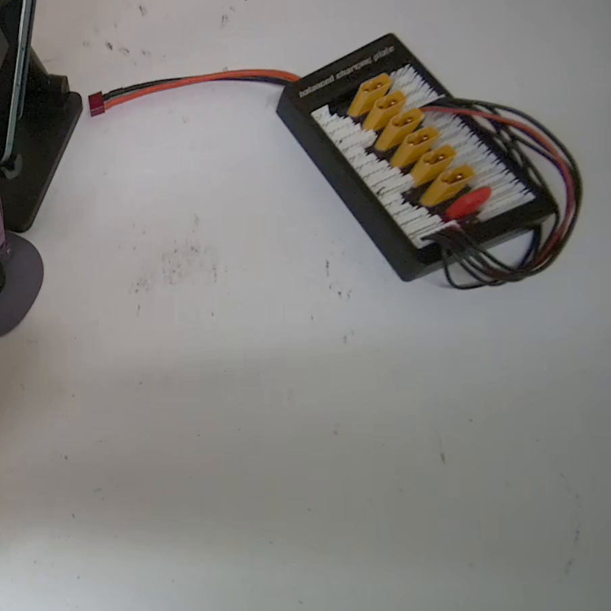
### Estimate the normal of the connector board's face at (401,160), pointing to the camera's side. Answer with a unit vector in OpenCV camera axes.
x=0.28, y=-0.43, z=-0.86

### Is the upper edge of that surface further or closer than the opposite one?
Further.

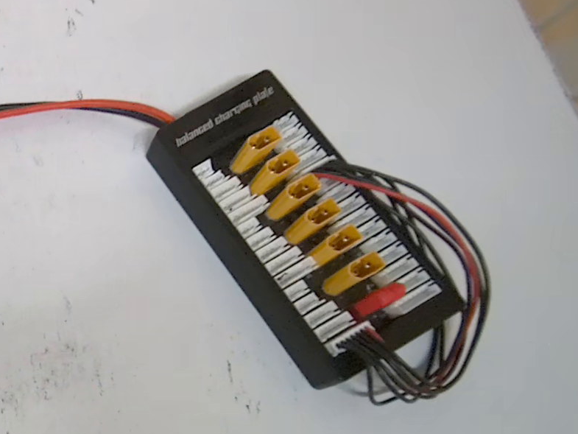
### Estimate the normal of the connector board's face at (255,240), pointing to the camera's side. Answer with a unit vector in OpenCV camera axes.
x=0.46, y=-0.47, z=-0.75

